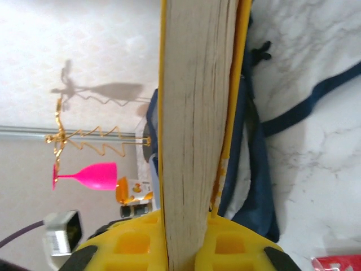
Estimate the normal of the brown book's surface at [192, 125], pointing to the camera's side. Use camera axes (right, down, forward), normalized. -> [0.30, 0.23, -0.93]
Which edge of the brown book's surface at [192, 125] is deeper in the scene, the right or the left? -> right
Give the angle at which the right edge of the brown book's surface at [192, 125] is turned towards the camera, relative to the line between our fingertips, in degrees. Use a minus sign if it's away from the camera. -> -18
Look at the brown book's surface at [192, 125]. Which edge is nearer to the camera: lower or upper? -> upper
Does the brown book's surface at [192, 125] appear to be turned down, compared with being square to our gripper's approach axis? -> nope
